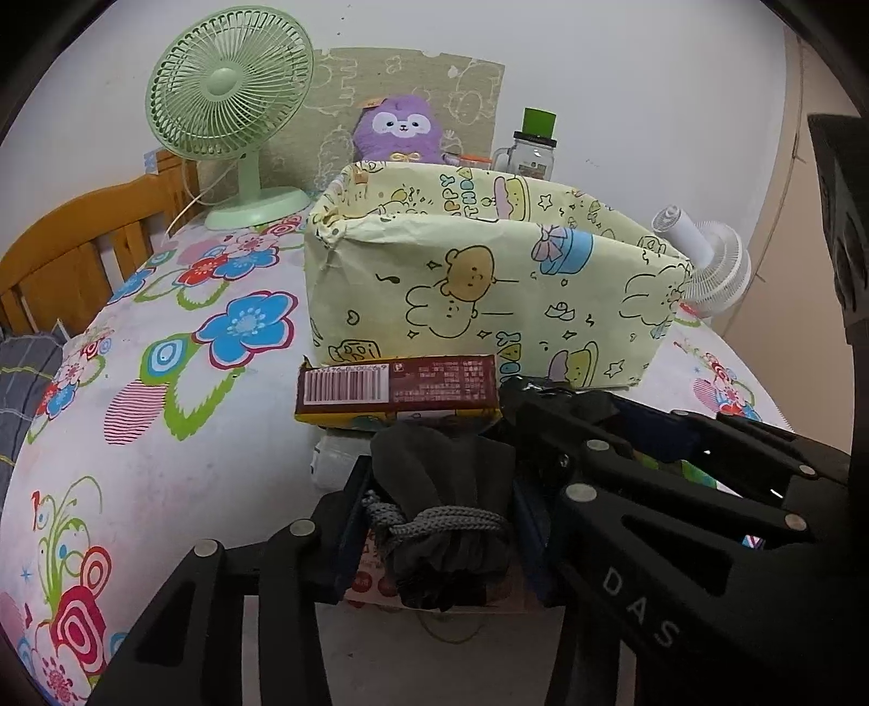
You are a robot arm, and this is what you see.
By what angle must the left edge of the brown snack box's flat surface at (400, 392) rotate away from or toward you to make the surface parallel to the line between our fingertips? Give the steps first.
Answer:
Normal (right, down, forward): x=0.05, y=-0.39, z=-0.92
Line between the fingertips: x=1.00, y=0.01, z=0.00
Result: turn it 3 degrees away from me
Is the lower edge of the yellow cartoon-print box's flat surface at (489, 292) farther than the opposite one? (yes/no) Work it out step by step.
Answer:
Normal (right, down, forward): x=0.17, y=0.65, z=-0.74
Result: yes
